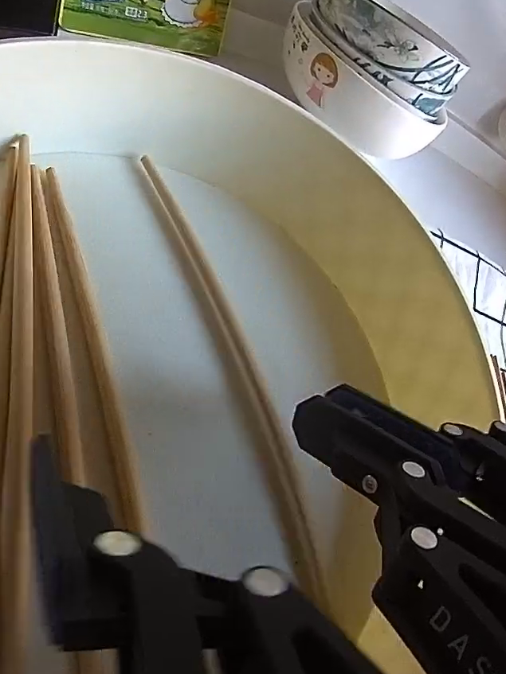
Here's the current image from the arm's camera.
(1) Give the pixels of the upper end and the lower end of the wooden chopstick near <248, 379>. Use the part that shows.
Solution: <142, 157> and <318, 612>
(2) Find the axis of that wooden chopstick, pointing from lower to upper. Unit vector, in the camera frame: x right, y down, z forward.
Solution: (-0.41, -0.89, 0.19)
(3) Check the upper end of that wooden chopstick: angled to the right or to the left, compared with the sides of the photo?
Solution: to the left
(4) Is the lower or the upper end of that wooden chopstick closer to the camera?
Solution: the lower end
